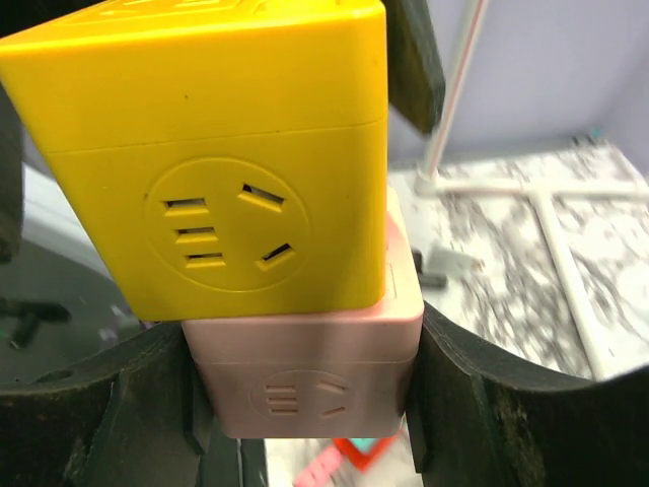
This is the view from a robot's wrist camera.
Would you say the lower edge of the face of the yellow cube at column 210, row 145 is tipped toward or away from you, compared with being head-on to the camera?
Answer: Away
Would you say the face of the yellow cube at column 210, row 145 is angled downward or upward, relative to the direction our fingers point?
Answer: Up
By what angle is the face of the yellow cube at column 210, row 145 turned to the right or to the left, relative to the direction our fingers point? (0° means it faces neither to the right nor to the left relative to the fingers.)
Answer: Right by 2°
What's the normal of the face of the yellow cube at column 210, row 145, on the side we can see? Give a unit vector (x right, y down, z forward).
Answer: (0.03, 0.60, -0.80)
